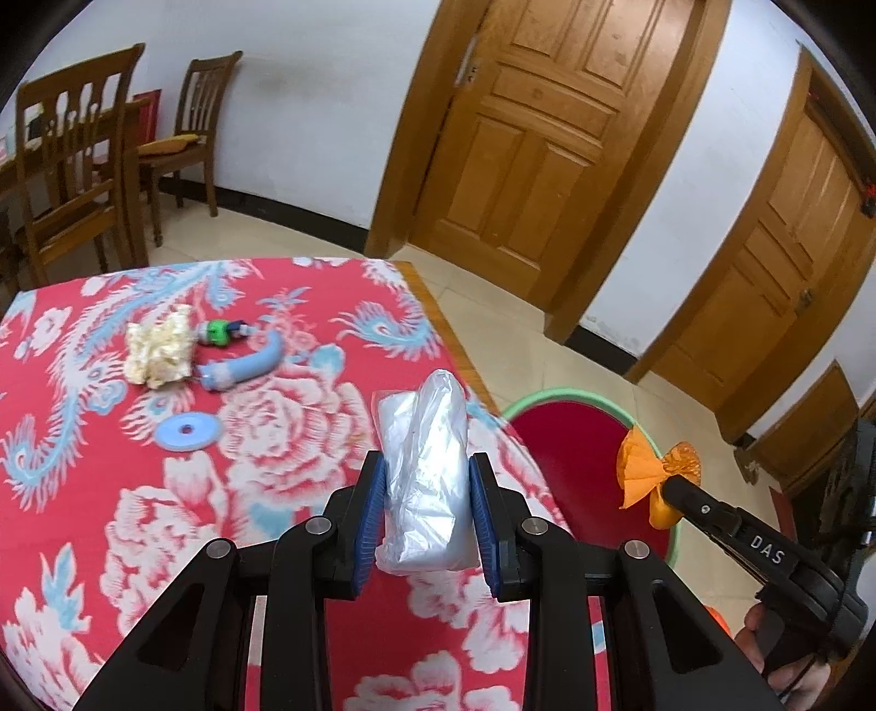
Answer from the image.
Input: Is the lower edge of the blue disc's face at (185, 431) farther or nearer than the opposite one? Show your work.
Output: Normal (right, down, forward): [0.29, -0.69, -0.66]
Result: nearer
